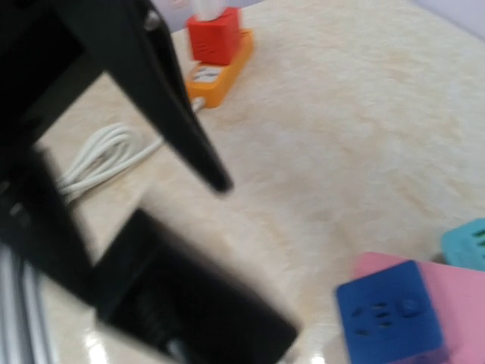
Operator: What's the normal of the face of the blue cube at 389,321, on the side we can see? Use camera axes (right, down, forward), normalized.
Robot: x=-0.46, y=-0.56, z=-0.69
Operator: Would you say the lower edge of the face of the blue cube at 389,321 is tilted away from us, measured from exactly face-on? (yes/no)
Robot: no
